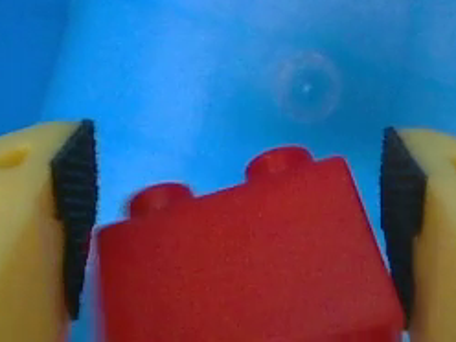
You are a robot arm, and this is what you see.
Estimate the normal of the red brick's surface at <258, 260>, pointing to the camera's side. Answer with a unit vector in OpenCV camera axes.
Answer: [-0.18, -0.32, -0.93]
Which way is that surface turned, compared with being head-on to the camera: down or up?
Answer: Up.
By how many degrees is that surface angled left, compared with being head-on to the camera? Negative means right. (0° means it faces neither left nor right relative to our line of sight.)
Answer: 9
